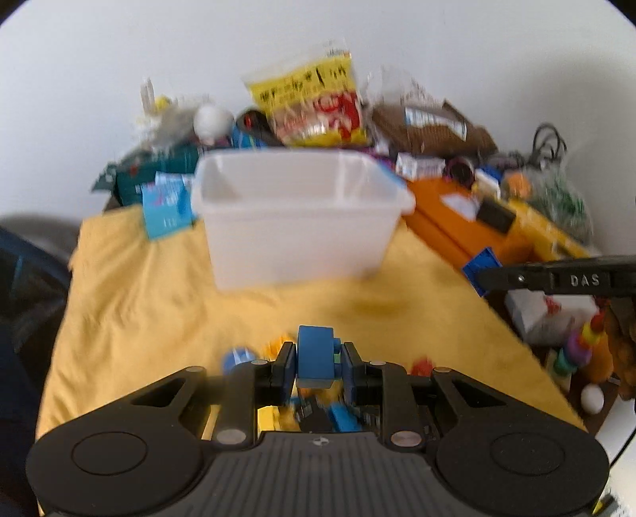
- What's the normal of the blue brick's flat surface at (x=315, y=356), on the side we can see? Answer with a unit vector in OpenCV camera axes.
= [0.01, -0.73, -0.68]
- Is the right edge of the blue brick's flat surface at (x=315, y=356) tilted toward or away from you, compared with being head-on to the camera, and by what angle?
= 0°
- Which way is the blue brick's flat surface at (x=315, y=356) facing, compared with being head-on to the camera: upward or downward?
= upward
